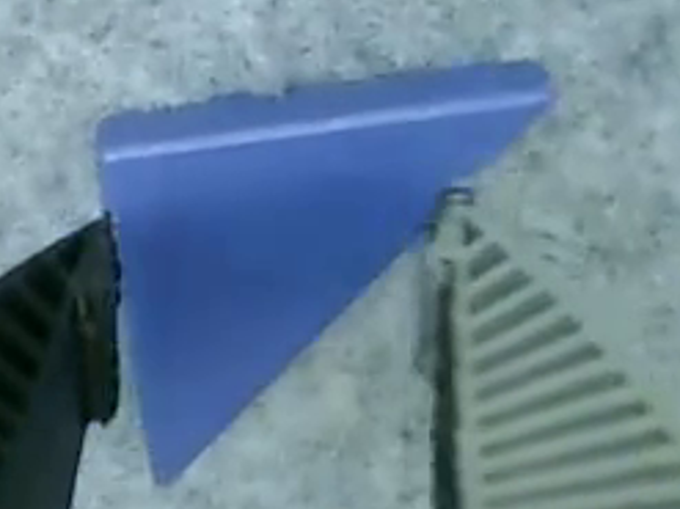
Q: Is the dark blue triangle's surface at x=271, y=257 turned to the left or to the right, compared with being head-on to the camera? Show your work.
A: Normal (right, down, forward): x=0.18, y=0.60, z=-0.78
Result: right
